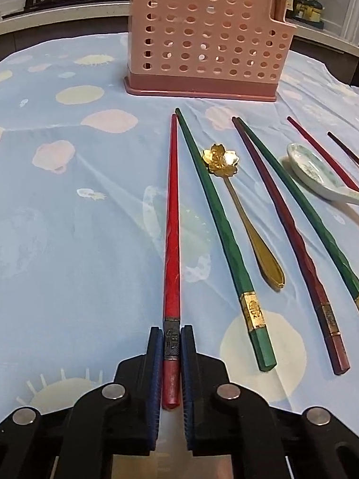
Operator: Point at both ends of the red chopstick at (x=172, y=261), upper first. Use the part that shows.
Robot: (x=173, y=113) and (x=170, y=409)
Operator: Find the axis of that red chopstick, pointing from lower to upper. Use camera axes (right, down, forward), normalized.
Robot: (-0.01, -0.76, 0.65)
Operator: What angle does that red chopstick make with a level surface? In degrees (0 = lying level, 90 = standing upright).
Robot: 2°
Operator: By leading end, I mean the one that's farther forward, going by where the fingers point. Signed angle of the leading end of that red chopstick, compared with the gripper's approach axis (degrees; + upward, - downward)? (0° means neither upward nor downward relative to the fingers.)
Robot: 38
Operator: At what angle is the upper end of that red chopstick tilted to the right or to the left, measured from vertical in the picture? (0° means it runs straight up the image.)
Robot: to the right by 1°
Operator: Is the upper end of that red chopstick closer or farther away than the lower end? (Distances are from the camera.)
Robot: farther away
